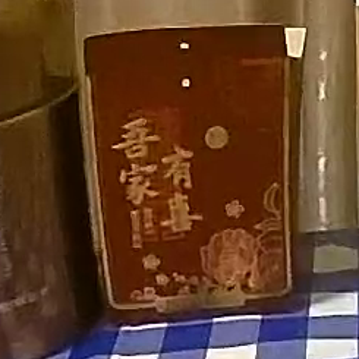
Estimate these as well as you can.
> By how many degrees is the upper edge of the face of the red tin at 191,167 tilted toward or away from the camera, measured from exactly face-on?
21° toward
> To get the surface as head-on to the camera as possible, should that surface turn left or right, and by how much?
turn it 8° right
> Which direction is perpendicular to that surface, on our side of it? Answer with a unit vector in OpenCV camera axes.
[-0.13, 0.37, -0.92]
